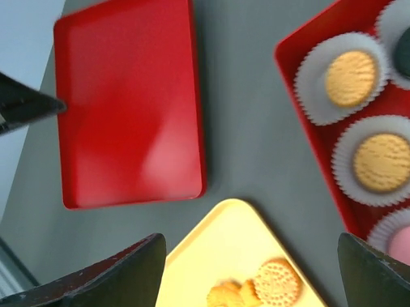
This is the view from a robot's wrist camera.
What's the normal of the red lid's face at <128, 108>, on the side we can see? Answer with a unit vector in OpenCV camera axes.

(-0.49, -0.11, -0.86)

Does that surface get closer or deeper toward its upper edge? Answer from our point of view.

deeper

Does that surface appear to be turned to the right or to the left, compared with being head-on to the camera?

left

